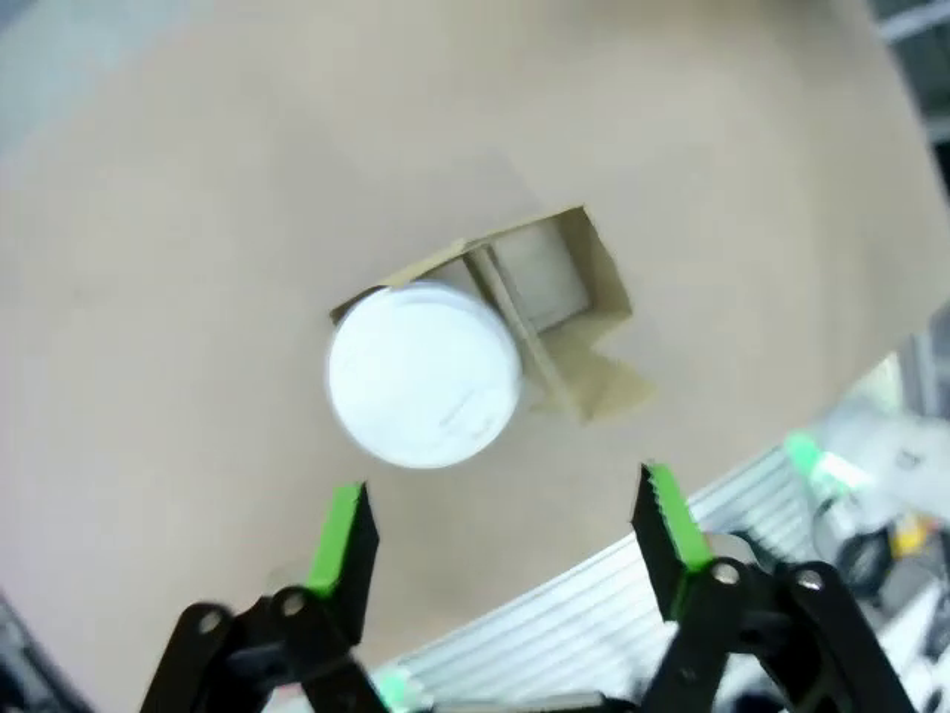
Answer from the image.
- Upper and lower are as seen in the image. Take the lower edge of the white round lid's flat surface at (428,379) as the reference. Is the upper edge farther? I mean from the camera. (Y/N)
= N
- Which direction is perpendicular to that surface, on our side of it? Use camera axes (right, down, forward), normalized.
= [0.06, 0.17, -0.98]
